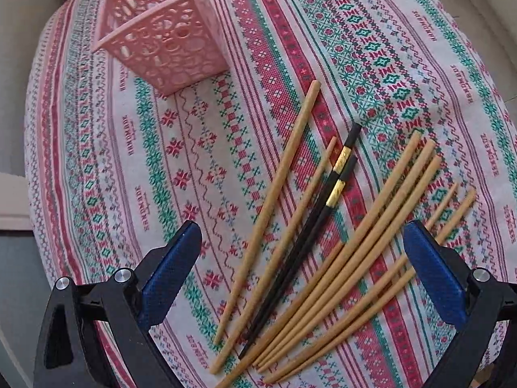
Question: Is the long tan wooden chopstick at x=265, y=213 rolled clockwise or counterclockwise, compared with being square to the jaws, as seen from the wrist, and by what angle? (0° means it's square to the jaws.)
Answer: clockwise by 23°

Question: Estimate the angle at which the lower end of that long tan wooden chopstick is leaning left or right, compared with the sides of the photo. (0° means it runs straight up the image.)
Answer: left by 21°

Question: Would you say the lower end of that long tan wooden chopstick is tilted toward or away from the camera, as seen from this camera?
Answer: away from the camera

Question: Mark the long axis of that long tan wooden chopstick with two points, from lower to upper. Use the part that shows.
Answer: x=216, y=344 and x=318, y=81

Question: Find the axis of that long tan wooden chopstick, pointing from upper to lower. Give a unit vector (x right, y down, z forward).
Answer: x=-0.37, y=0.93, z=0.08

